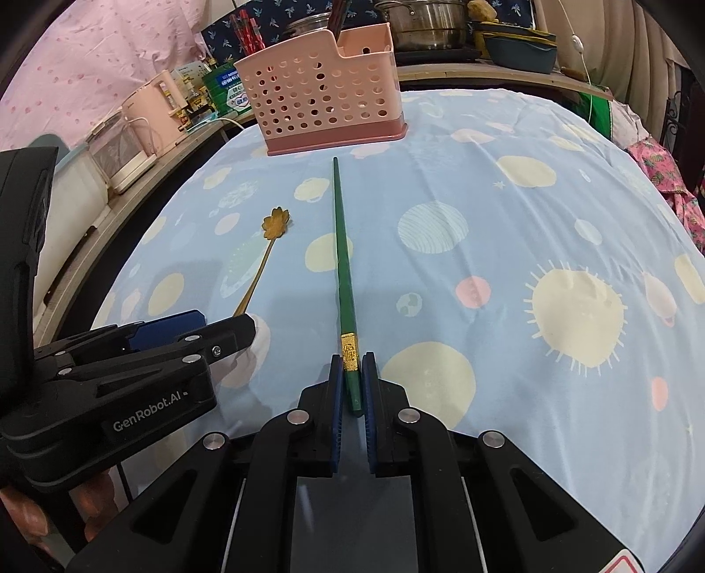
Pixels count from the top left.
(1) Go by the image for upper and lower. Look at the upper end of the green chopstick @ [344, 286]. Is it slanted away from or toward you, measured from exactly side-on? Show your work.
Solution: Ends: upper [335, 157]; lower [355, 416]
Axis, lower to upper (right, down, forward): [-0.08, -0.77, 0.64]
Result: Away from me.
